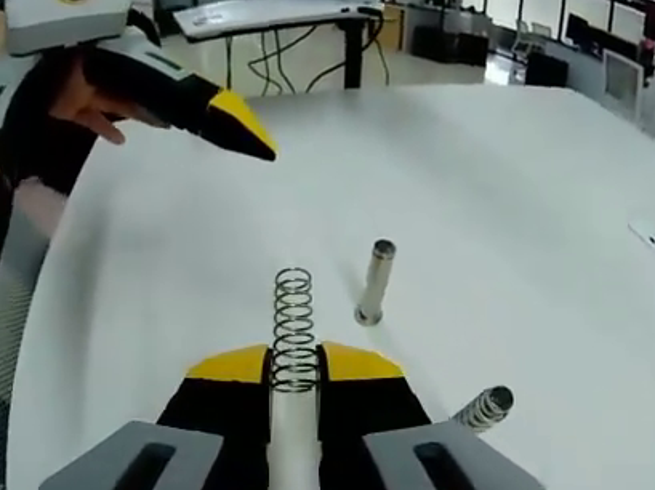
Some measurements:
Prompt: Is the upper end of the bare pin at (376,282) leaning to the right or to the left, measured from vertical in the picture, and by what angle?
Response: Right by 14 degrees.

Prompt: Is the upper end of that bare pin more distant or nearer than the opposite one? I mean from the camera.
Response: Nearer.

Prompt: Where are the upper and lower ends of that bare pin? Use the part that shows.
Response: (386,240) and (365,325)

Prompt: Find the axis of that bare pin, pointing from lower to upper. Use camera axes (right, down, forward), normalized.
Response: (0.05, -0.72, -0.69)

